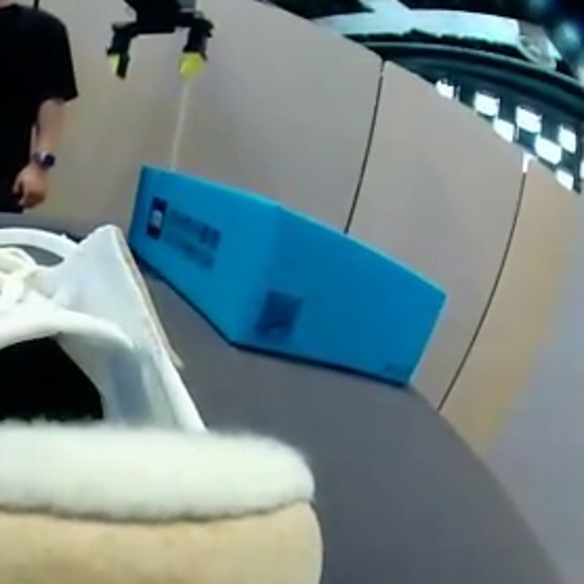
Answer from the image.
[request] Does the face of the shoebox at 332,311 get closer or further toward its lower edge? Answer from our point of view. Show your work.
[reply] Normal (right, down, forward): x=0.55, y=0.36, z=-0.75
Result: Further
